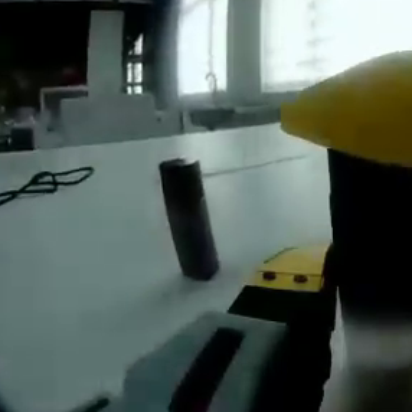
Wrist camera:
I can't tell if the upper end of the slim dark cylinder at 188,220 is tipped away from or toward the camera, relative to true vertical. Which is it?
toward
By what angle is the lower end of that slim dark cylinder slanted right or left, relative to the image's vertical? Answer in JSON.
{"direction": "right", "degrees": 11}
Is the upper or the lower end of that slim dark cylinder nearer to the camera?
upper
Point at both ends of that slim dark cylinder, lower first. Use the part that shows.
202,280 and 179,159
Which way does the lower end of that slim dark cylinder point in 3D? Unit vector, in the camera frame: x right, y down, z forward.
[0.10, 0.87, 0.49]
